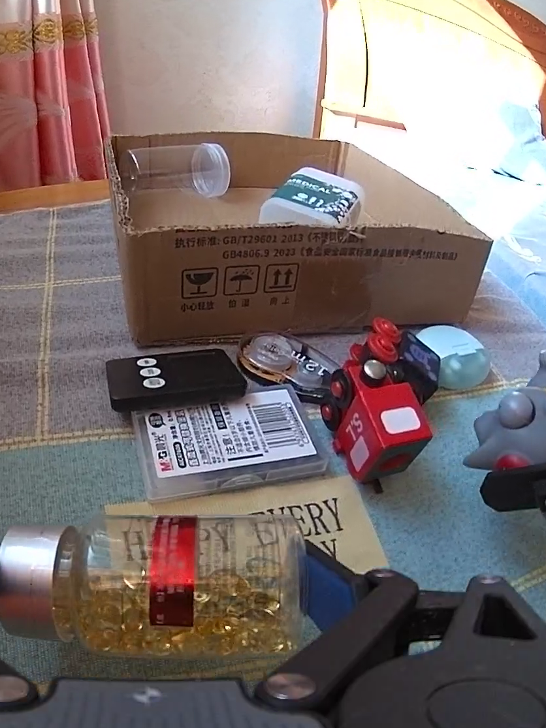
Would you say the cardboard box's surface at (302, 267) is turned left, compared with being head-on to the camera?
no
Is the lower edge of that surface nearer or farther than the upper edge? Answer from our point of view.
farther
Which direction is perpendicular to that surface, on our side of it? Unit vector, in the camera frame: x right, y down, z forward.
x=0.31, y=0.65, z=-0.69
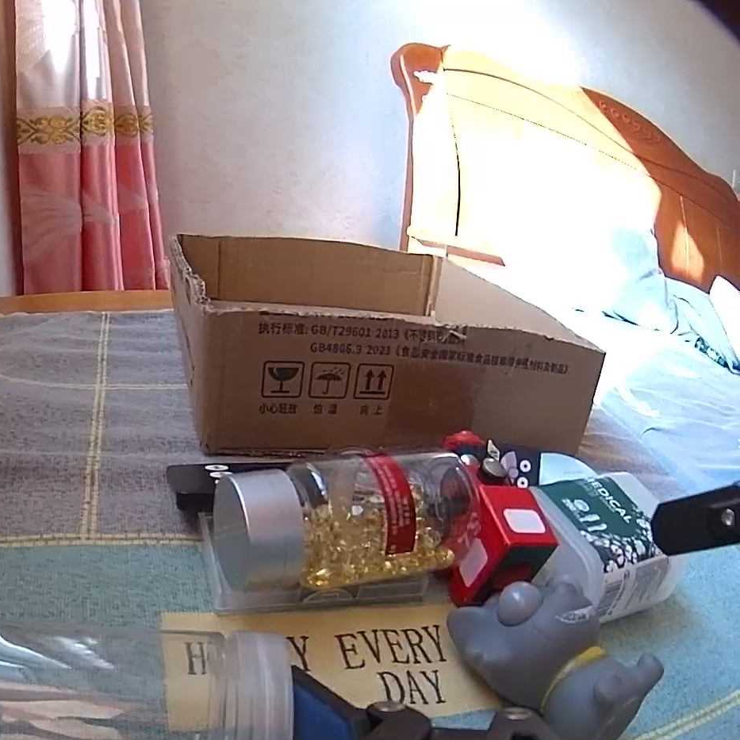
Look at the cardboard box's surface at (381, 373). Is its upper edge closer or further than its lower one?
closer
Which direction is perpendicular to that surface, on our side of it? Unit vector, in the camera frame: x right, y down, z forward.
x=0.36, y=0.40, z=-0.84
